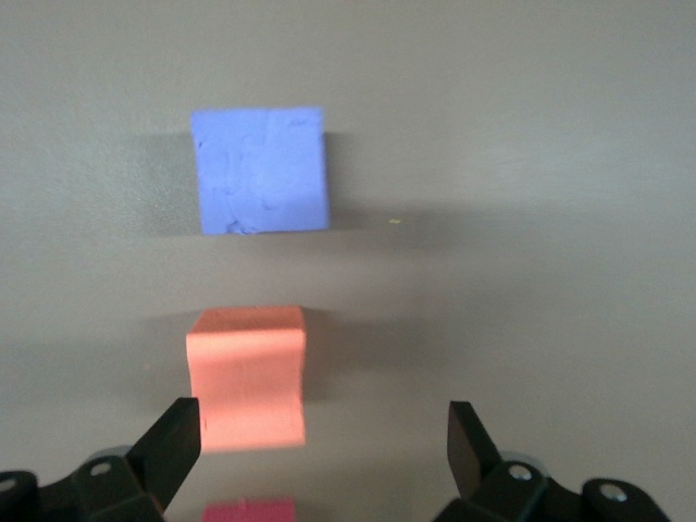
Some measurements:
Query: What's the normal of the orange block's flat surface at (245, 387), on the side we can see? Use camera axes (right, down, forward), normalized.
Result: (0.18, 0.15, -0.97)
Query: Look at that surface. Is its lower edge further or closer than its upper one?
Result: further
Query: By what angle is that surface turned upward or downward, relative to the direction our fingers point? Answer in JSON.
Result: {"direction": "down", "degrees": 4}
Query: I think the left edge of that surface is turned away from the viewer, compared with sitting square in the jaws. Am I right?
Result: nope
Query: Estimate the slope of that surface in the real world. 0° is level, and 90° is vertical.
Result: 2 degrees
